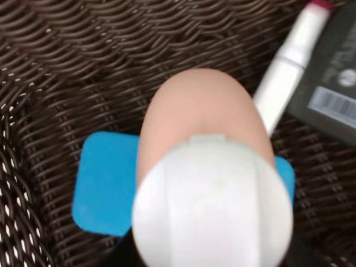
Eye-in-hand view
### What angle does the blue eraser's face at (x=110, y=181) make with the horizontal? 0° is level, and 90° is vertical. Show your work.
Normal (right, down, forward): (-0.08, -0.12, -0.99)
Up: (-0.06, 0.00, -1.00)
Result: 7°

